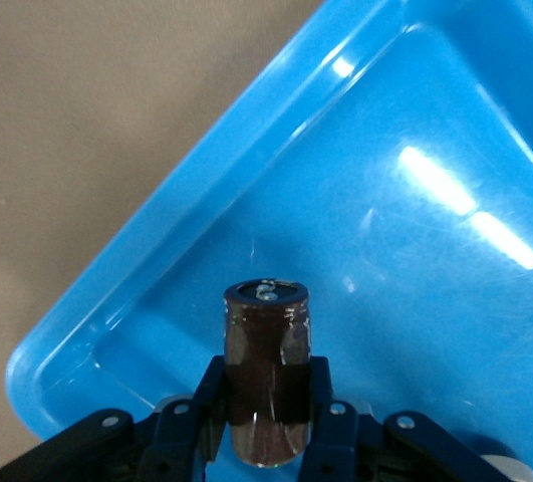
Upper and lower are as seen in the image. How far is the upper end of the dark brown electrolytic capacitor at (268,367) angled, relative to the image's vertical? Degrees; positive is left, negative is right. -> 1
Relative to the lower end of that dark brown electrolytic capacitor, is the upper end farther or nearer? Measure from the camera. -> nearer
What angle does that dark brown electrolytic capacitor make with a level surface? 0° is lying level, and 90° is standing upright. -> 10 degrees
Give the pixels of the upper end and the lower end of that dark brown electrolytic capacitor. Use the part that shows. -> (267,279) and (269,466)
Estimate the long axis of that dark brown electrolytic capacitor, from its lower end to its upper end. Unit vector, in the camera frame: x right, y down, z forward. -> (-0.01, -0.98, -0.18)
